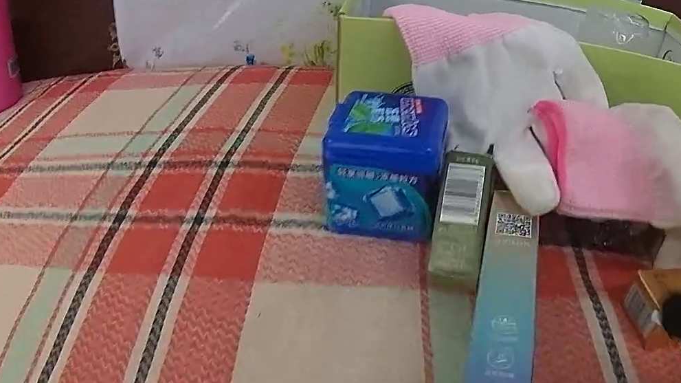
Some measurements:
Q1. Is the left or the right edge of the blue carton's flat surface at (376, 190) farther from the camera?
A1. left

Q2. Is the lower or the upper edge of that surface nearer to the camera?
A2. upper

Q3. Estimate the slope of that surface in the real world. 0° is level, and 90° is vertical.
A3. 89 deg

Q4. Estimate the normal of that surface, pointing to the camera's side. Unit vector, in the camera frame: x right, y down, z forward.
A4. [-0.23, 0.59, -0.77]

